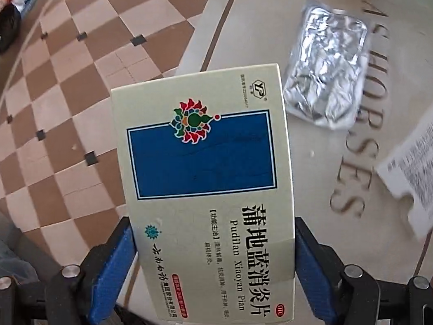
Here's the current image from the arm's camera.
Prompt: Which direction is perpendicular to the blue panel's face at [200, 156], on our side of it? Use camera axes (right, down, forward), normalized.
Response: x=-0.14, y=0.10, z=-0.99

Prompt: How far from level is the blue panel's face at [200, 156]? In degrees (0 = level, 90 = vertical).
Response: 12°.

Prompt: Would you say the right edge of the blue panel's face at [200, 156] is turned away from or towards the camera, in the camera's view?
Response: Towards the camera.

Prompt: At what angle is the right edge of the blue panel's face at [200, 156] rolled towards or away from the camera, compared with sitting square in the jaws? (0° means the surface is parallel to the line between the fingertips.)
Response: 10° towards the camera.

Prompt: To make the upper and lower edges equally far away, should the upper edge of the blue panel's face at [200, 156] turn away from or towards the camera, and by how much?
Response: Turn it 4° away from the camera.

